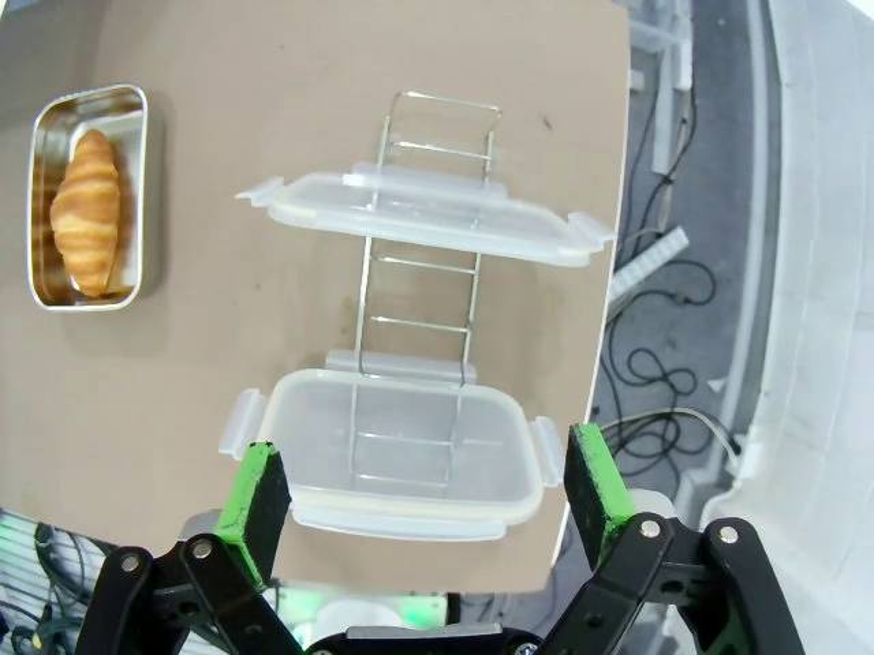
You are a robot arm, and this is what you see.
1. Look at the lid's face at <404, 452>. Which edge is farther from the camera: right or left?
right
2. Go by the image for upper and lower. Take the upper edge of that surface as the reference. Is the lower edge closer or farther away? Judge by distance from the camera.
closer
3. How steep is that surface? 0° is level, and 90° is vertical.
75 degrees
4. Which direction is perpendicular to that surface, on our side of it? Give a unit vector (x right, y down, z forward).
(0.19, -0.89, -0.41)
